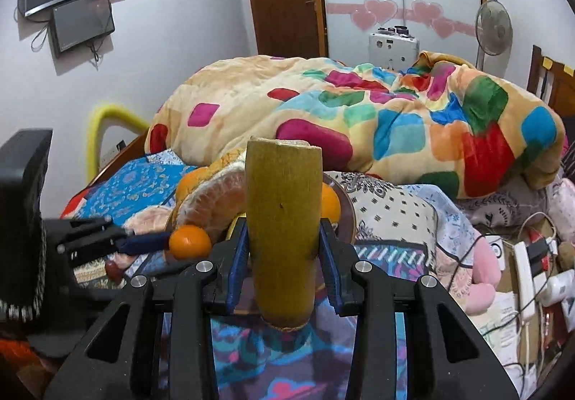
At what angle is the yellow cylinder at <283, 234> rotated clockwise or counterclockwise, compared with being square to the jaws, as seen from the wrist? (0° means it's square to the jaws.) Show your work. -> Ends: upper <278, 137>; lower <288, 329>
Axis, lower to upper (right, down, forward): x=-0.04, y=-0.94, z=-0.35
Fingers: x=-0.03, y=-0.38, z=0.92
Result: 3 degrees counterclockwise
